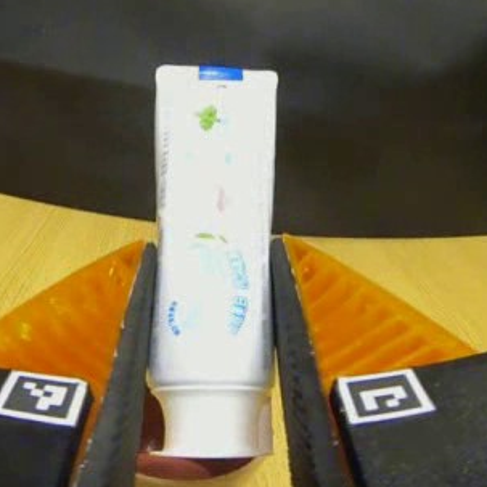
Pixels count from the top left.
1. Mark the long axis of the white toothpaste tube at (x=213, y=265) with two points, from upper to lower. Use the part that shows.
(x=218, y=67) and (x=208, y=457)
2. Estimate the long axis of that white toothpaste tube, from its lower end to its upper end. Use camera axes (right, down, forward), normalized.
[0.00, -1.00, 0.07]
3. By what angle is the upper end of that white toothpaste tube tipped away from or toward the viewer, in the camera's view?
2 degrees away
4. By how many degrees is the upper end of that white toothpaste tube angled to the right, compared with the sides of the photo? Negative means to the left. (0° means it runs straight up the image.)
1
